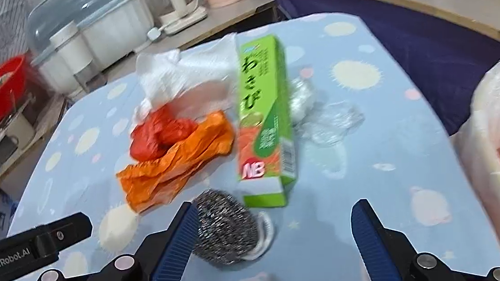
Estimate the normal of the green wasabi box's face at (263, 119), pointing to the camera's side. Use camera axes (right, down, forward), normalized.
x=-0.45, y=-0.30, z=-0.84
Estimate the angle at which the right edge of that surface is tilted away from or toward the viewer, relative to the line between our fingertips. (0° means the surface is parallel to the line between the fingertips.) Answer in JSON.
{"direction": "toward", "degrees": 22}
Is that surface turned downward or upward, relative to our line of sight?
up
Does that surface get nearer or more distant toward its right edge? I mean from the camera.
nearer
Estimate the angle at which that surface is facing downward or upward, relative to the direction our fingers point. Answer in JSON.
{"direction": "up", "degrees": 34}
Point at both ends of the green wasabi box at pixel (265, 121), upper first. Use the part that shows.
(264, 34) and (267, 207)
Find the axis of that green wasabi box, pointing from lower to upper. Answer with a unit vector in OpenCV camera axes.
x=0.00, y=-0.94, z=0.33
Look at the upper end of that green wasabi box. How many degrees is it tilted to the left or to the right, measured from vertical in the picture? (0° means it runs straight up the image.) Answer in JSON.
{"direction": "left", "degrees": 1}
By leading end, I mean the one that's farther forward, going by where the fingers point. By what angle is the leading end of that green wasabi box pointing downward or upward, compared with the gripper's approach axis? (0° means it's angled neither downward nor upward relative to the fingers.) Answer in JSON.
{"direction": "up", "degrees": 55}
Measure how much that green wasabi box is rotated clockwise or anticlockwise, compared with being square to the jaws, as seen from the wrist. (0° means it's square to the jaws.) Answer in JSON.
{"direction": "anticlockwise", "degrees": 2}
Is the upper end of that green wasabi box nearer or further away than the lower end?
further away
